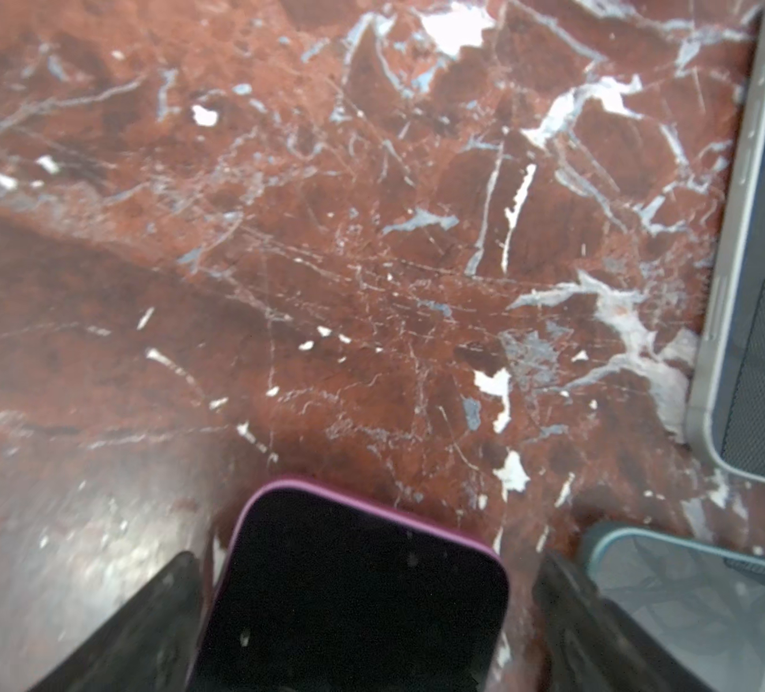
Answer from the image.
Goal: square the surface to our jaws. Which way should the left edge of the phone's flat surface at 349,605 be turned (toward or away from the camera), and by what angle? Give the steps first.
Normal (right, down, forward): x=0.14, y=-0.05, z=-0.99
Line between the fingertips: x=1.00, y=0.00, z=0.06
Result: Turn it 5° away from the camera
